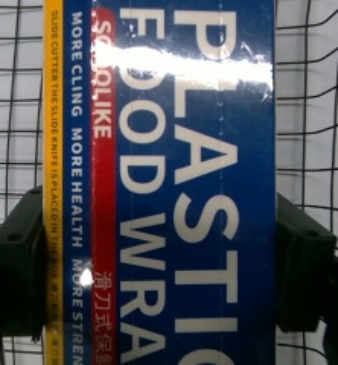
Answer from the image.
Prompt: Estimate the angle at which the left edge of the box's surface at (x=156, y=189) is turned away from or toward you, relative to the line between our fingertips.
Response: 0 deg

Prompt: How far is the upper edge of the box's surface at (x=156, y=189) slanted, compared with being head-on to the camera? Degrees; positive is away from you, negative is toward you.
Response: -2

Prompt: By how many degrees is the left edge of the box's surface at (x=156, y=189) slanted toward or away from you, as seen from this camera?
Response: toward me by 6 deg

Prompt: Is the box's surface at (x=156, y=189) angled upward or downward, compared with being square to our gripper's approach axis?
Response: upward

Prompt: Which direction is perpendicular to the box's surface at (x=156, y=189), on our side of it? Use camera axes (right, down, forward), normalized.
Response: (0.15, 0.01, -0.99)

